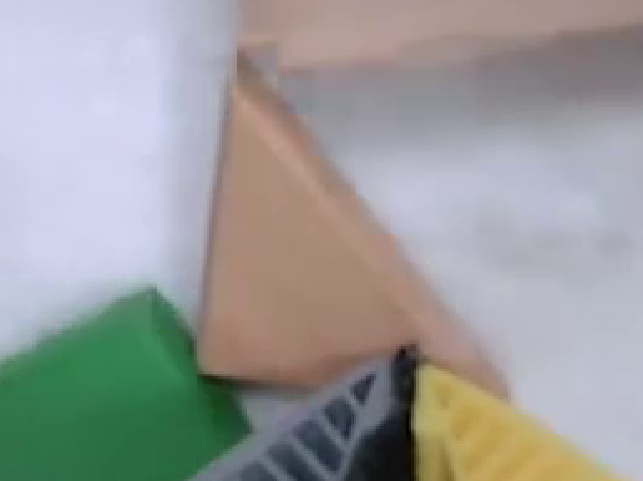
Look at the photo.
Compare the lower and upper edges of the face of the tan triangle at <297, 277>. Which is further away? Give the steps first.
Normal (right, down, forward): x=-0.13, y=0.32, z=-0.94
Result: the lower edge
